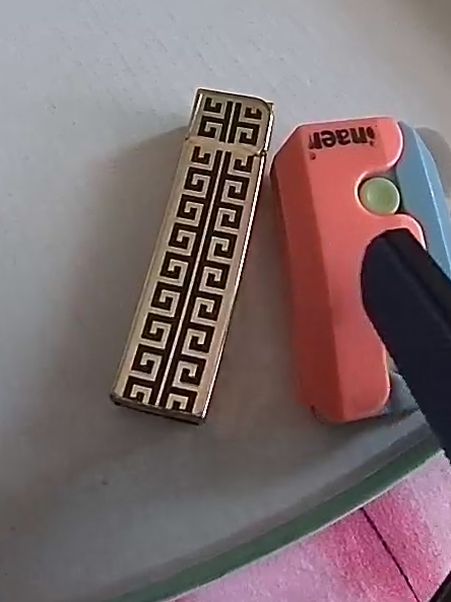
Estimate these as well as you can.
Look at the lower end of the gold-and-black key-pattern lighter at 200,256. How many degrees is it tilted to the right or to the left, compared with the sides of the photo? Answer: 15 deg to the left
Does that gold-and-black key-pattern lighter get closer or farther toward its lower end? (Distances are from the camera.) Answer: closer
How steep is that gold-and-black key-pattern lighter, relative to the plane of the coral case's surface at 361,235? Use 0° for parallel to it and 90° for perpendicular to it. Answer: 1 deg
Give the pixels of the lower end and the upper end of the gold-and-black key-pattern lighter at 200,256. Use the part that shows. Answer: 154,416 and 238,93
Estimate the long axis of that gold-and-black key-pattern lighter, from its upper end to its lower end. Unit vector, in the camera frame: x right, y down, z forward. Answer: (-0.21, 0.94, -0.26)
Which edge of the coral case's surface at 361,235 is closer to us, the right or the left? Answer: the left edge
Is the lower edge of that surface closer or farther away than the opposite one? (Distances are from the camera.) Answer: closer
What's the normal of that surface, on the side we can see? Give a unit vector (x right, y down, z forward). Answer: (0.15, -0.24, -0.96)
